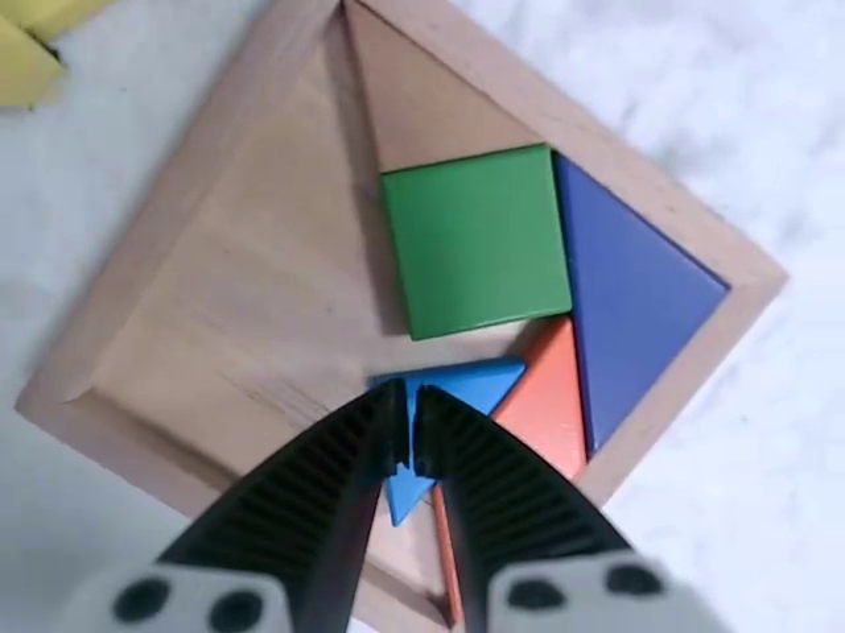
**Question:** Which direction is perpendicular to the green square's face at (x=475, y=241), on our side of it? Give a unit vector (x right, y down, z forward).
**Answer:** (0.03, 0.17, -0.98)

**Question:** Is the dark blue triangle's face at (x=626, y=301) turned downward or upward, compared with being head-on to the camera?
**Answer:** down

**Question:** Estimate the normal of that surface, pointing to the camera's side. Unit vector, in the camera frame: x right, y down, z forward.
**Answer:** (0.05, 0.18, -0.98)

